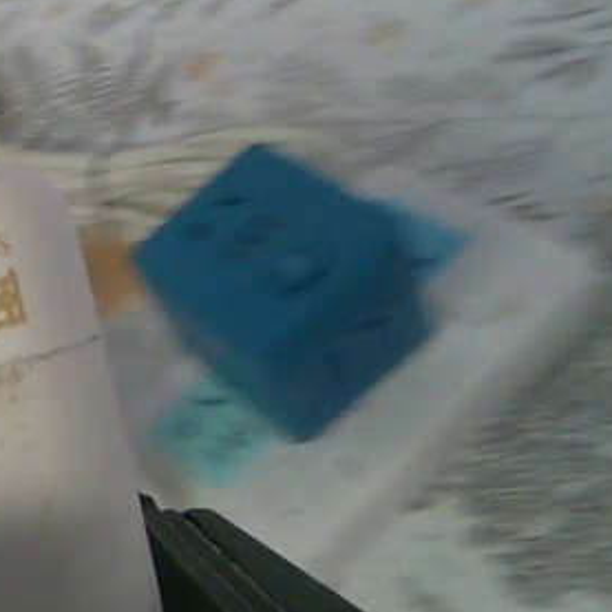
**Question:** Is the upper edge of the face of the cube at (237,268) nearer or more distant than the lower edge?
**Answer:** More distant.

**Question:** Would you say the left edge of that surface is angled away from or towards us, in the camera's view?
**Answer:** Away.

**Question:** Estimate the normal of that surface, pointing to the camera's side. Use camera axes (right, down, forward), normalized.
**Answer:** (-0.21, -0.50, -0.84)

